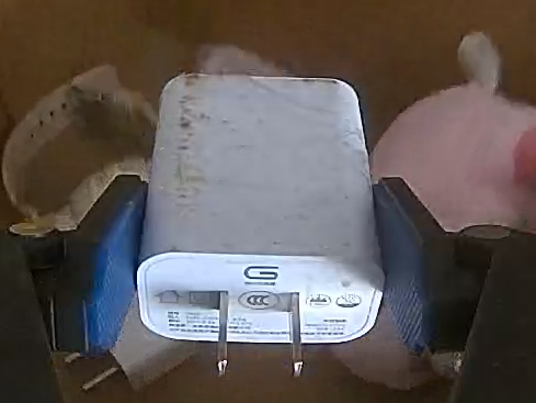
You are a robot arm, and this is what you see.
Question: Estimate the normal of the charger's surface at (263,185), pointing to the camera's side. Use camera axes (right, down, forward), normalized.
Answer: x=0.04, y=-0.58, z=-0.82

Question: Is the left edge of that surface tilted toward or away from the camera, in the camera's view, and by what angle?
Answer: Toward by 2°.

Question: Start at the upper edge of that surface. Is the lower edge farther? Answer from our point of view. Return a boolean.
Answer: False

